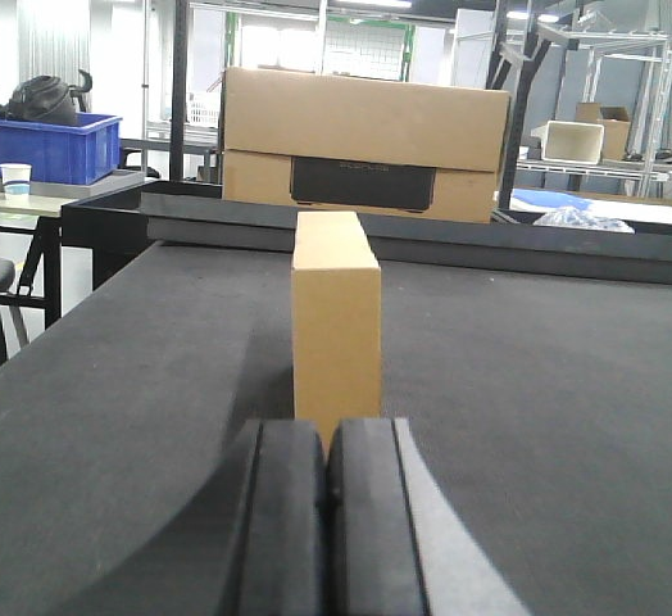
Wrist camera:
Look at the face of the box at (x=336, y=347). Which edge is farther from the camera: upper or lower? Lower
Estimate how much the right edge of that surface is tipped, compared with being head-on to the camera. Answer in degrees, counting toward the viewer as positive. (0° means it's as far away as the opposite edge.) -6
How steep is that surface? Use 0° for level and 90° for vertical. 89 deg
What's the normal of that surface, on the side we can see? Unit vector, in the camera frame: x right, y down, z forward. [0.10, 0.33, -0.94]
